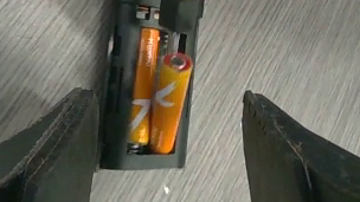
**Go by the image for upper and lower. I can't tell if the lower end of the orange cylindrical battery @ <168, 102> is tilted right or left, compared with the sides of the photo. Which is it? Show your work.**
Ends: lower <158, 153>; upper <178, 52>
Result: left

